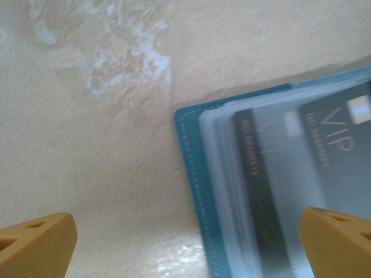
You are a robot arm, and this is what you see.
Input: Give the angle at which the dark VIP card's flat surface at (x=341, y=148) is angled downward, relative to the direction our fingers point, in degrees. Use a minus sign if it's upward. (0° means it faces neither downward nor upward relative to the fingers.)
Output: -21
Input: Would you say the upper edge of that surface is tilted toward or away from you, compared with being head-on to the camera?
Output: Toward me.
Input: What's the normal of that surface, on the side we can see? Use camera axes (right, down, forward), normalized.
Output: x=0.00, y=0.09, z=-1.00
